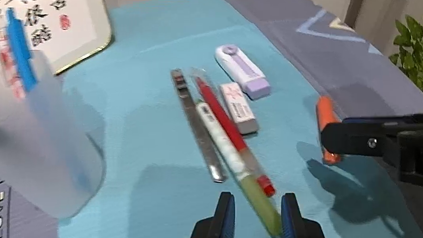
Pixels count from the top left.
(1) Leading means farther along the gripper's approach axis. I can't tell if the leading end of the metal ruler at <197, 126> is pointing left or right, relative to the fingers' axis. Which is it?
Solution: Left
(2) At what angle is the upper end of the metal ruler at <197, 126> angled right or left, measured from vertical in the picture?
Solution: Left by 23°
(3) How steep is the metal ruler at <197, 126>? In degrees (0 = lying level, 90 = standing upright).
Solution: 1°
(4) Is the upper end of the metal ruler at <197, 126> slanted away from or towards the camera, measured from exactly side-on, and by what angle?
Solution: Away by 42°
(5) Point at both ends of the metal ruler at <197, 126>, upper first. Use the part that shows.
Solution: <174, 69> and <222, 182>
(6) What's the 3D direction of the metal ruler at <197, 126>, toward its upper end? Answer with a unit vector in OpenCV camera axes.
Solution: x=-0.34, y=-0.70, z=0.63
